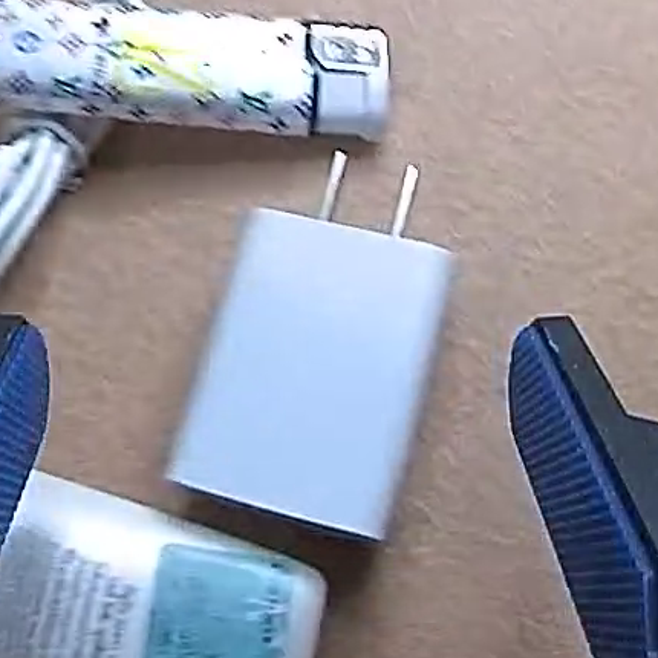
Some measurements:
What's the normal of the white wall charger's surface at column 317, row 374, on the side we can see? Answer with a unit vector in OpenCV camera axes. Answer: [-0.09, -0.28, -0.96]
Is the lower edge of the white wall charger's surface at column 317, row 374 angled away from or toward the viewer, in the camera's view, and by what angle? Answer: Toward by 14 degrees.
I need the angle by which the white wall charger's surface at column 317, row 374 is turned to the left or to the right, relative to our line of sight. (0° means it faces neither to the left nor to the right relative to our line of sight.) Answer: Left by 6 degrees.
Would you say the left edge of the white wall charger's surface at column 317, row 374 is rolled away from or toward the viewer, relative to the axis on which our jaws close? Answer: Away.
